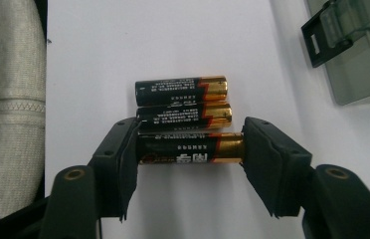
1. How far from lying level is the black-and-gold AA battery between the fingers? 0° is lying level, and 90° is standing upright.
2°
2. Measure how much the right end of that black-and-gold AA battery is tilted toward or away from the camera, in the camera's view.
away from the camera by 5°
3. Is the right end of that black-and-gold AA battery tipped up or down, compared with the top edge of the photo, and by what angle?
up by 1°
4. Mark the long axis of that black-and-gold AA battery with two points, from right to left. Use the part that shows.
244,148 and 136,149
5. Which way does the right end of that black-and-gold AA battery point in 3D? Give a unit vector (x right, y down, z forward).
(1.00, -0.01, 0.06)
